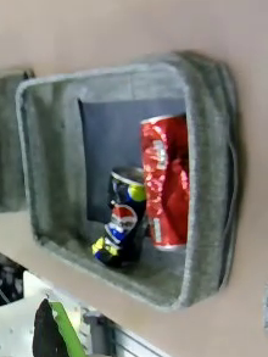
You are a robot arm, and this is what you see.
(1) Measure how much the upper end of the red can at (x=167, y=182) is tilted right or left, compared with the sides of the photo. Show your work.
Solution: Ends: upper (x=161, y=116); lower (x=169, y=248)
Result: Left by 3 degrees
